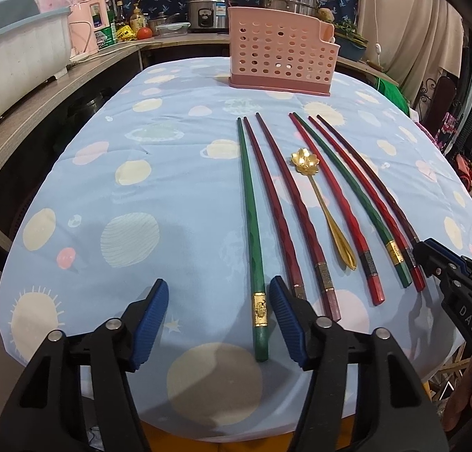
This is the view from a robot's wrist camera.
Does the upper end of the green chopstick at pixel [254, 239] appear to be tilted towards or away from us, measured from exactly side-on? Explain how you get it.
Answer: Ends: upper [238, 117]; lower [261, 361]
Axis, lower to upper (right, down, forward): [-0.04, -0.83, 0.55]
Result: Away
